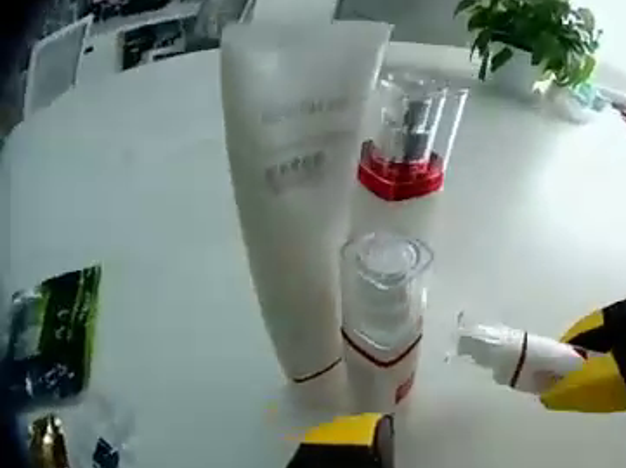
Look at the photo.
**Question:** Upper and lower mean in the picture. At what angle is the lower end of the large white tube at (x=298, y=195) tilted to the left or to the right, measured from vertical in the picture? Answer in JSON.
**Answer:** {"direction": "left", "degrees": 4}

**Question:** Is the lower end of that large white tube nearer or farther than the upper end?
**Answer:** Farther

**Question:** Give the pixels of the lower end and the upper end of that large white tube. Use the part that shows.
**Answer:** (x=306, y=379) and (x=334, y=14)

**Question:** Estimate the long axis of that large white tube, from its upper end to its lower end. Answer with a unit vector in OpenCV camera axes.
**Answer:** [-0.05, 0.85, 0.52]

